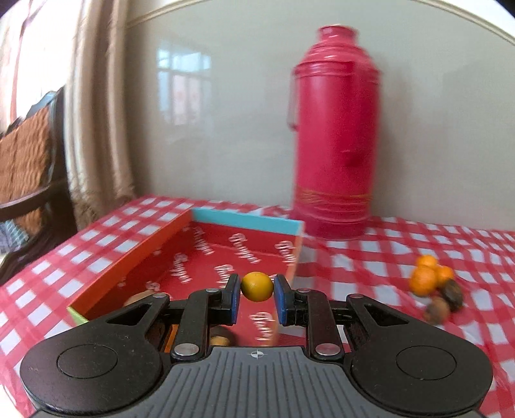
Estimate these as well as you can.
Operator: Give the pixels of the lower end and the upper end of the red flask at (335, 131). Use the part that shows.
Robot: (327, 239) and (333, 25)
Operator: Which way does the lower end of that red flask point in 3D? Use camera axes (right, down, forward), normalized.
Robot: (0.02, 0.93, 0.38)
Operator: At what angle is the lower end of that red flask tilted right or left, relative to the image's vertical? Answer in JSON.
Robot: {"direction": "left", "degrees": 2}
